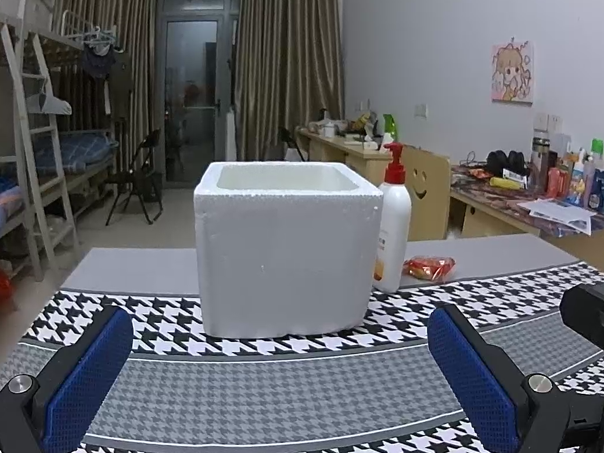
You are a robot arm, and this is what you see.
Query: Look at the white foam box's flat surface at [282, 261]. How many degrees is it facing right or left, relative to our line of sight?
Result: 7° right
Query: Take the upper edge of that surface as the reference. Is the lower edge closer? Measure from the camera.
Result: no
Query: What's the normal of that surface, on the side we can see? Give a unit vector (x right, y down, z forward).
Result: [0.16, 0.36, -0.92]
